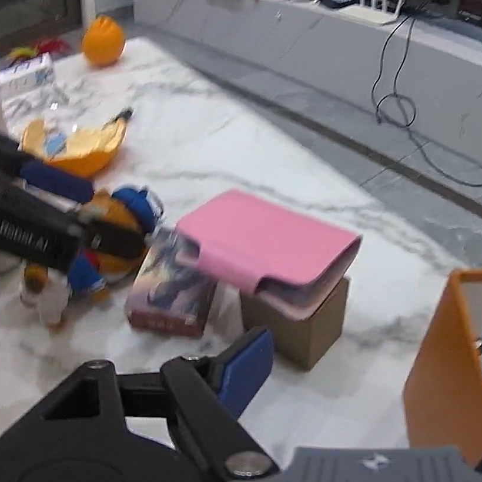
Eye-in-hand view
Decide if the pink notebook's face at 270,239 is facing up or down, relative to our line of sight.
Up
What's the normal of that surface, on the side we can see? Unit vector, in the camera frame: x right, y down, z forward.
(-0.04, -0.81, -0.58)
